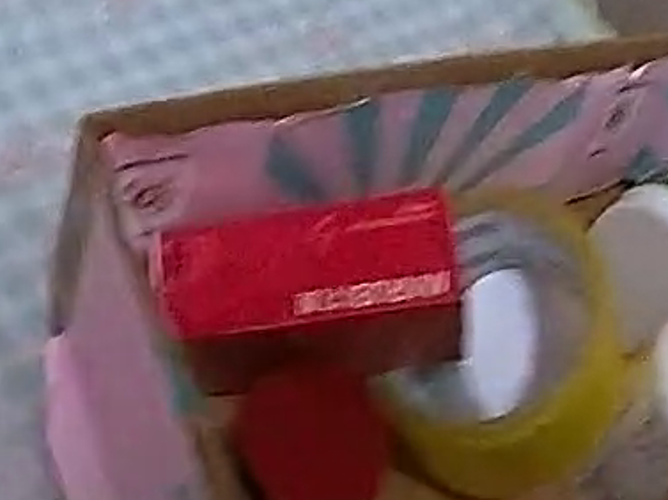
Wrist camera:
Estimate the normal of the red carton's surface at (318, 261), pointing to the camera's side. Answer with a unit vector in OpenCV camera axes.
[0.02, -0.44, -0.90]
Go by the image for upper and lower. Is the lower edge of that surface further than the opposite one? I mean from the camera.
nope
